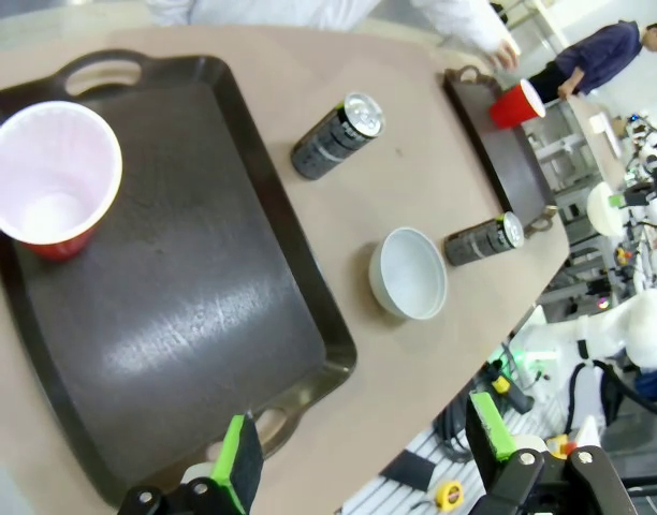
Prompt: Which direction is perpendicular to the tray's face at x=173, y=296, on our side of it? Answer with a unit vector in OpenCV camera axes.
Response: [0.58, -0.26, -0.78]

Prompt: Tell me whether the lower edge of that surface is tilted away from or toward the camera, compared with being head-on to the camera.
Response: Toward the camera.

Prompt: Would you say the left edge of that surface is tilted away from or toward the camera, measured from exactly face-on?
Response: Toward the camera.

